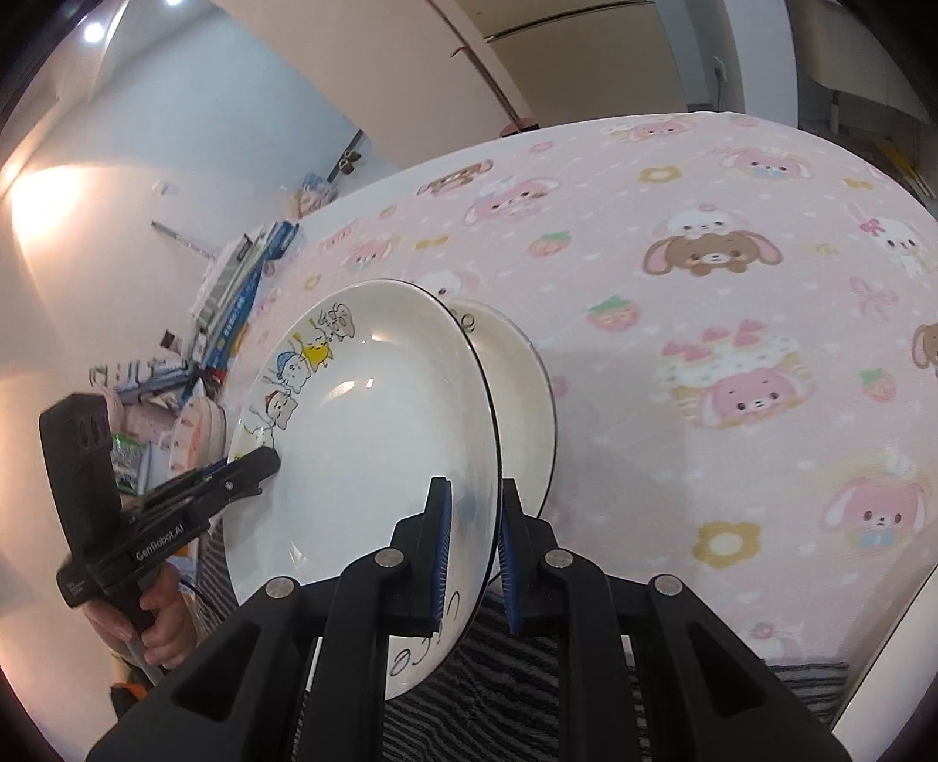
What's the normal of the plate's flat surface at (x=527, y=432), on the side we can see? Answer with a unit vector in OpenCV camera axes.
[-0.68, -0.30, -0.67]
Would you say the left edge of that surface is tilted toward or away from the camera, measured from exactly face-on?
Away
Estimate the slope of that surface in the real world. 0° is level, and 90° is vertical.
14°
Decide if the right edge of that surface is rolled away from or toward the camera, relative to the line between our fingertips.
Toward
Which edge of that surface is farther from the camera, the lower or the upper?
Upper
